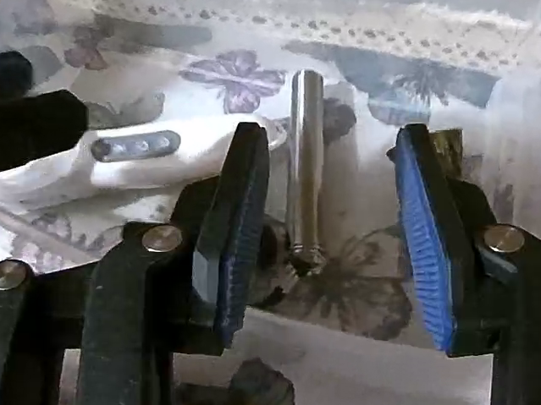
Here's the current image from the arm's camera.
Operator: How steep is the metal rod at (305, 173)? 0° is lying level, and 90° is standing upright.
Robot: 1 degree
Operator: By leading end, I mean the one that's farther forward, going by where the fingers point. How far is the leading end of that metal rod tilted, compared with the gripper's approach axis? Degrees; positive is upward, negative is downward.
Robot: 24
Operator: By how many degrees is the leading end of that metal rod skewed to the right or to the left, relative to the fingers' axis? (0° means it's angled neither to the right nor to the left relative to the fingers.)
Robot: 0 degrees
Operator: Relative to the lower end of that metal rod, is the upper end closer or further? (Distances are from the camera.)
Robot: further
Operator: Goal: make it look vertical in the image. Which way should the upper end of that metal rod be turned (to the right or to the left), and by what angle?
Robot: turn it left by 1 degree
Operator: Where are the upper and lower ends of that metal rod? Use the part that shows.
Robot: (308, 71) and (303, 275)
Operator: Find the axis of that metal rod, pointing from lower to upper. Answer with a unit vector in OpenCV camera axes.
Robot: (0.06, -0.86, 0.50)
